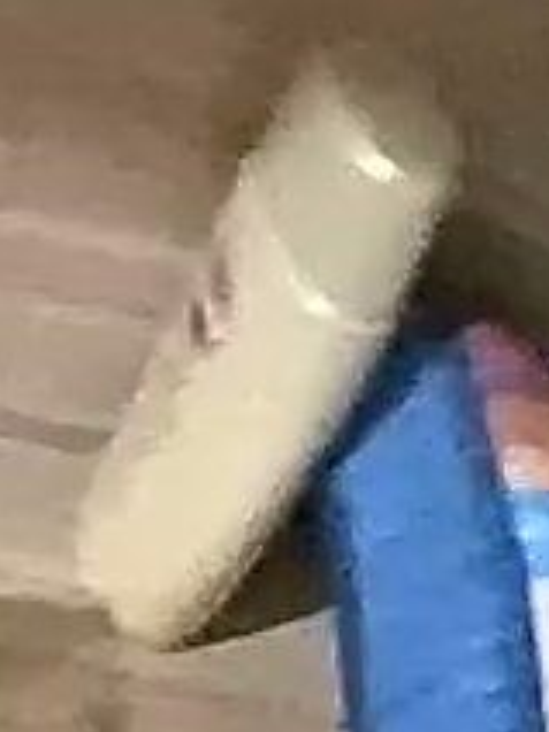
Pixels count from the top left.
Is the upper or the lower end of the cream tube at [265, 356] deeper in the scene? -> the lower end
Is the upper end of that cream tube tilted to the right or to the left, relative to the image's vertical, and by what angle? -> to the right by 27°
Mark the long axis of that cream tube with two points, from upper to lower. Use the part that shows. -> [402, 71] and [114, 634]
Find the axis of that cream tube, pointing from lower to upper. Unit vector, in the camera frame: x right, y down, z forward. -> (0.40, -0.73, -0.56)
